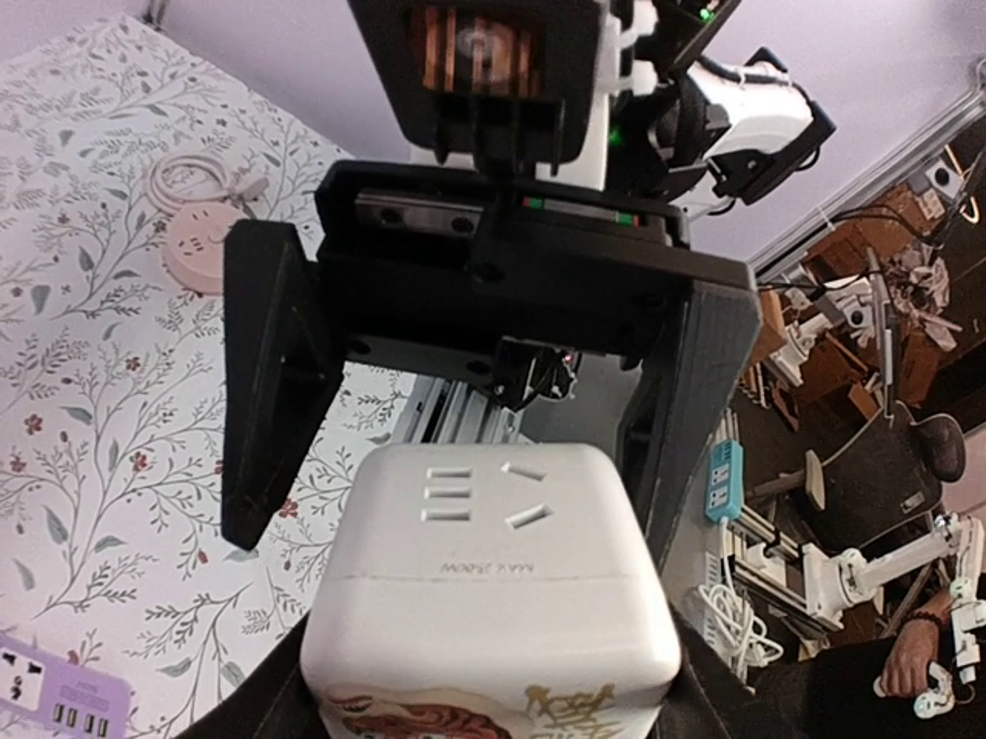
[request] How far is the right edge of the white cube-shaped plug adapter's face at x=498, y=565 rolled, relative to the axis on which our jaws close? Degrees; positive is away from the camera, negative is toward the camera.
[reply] 1
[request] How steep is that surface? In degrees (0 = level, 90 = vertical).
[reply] 43 deg
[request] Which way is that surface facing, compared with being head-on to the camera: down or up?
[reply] Up
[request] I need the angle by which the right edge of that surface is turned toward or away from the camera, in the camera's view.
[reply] 3 deg away
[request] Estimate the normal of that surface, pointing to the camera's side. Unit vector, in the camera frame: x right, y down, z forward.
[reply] x=0.02, y=-0.91, z=-0.41
